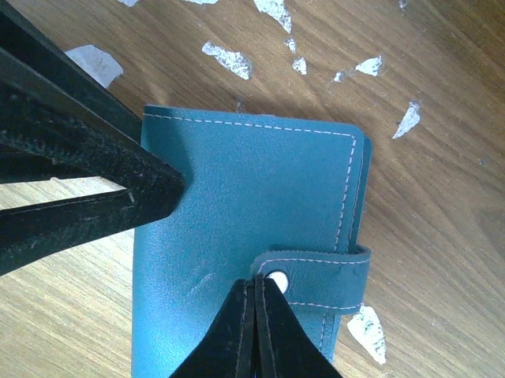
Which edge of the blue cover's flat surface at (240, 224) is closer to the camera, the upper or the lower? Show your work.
Normal (right, down, forward): (0.01, 0.18, -0.98)
Result: upper
